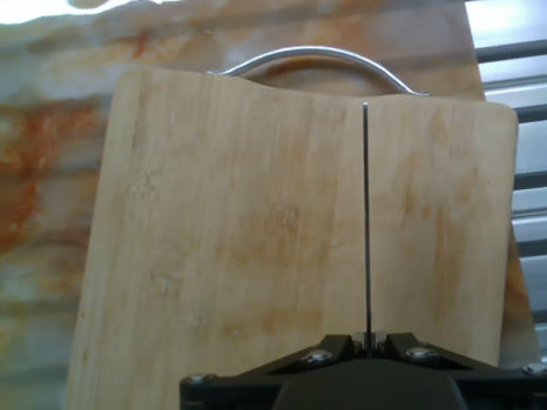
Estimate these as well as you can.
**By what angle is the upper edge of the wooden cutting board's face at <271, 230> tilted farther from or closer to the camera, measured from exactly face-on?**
Farther by 1°

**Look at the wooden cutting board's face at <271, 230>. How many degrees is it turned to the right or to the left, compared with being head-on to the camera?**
Left by 14°

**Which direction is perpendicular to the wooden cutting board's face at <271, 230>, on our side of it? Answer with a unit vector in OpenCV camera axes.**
(-0.24, -0.07, -0.97)

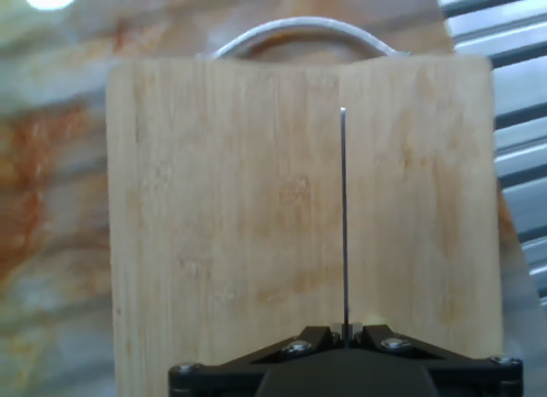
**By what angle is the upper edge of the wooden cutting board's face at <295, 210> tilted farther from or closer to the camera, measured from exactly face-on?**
Closer by 2°

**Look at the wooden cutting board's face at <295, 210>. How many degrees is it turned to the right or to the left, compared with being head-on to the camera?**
Left by 2°

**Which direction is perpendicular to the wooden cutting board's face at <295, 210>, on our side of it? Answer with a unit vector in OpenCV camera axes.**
(-0.08, 0.01, -1.00)

